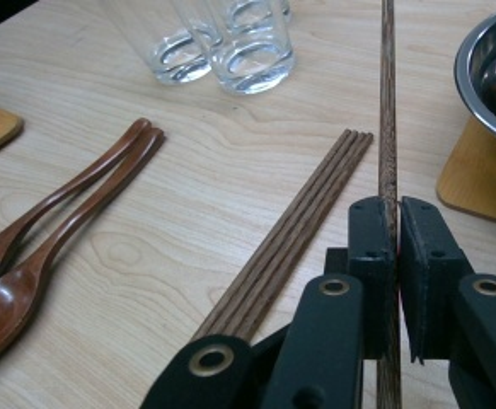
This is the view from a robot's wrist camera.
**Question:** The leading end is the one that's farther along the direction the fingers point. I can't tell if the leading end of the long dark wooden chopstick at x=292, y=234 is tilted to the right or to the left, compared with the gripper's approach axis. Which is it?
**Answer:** to the right

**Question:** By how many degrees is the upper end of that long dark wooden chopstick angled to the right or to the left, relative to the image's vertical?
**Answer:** to the right by 34 degrees

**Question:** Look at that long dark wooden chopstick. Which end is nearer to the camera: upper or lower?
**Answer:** the lower end

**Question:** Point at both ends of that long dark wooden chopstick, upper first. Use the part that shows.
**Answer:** x=363, y=129 and x=213, y=350

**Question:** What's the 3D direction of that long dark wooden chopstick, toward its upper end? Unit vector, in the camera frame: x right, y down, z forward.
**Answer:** x=0.57, y=-0.76, z=0.30

